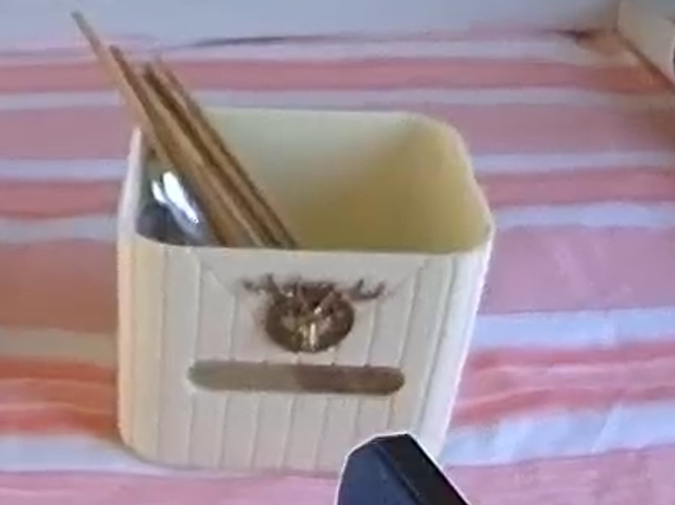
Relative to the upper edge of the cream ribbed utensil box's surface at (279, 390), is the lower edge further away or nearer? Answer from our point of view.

further away

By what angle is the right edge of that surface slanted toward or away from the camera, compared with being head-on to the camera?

1 deg away

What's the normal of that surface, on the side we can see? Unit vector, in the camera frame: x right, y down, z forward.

x=0.08, y=0.56, z=-0.82

